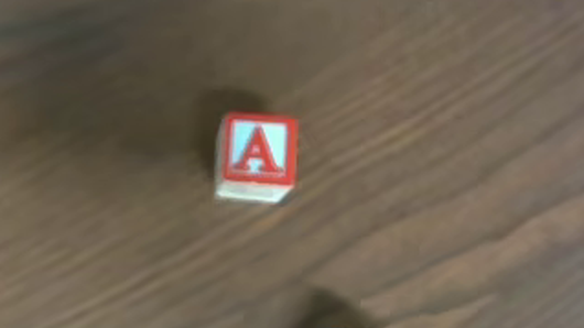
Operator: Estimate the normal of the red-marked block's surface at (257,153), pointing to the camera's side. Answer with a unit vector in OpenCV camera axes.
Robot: (0.20, -0.24, -0.95)
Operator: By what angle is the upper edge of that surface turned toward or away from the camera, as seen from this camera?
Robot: Away from the camera by 15 deg.
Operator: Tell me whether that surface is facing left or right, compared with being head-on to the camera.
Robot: Right.
